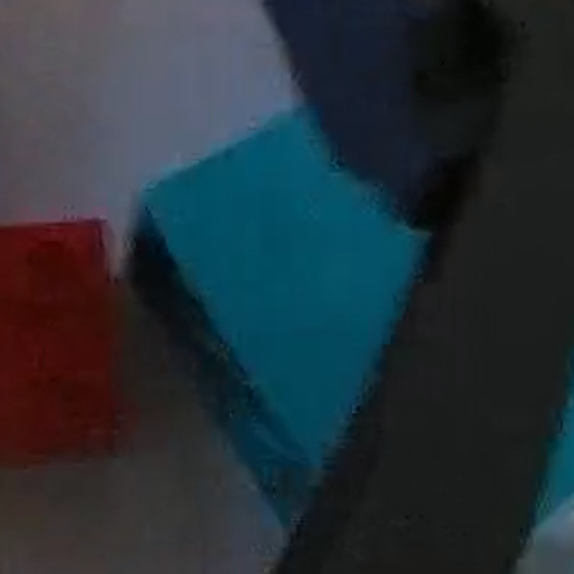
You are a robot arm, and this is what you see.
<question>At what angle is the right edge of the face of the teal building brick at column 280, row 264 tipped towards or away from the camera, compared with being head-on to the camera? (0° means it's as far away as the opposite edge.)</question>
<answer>away by 9 deg</answer>
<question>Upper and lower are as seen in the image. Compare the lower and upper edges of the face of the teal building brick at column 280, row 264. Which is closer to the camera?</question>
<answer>lower</answer>
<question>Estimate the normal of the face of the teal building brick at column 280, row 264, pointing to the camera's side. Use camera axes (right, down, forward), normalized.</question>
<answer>x=0.16, y=-0.24, z=-0.96</answer>
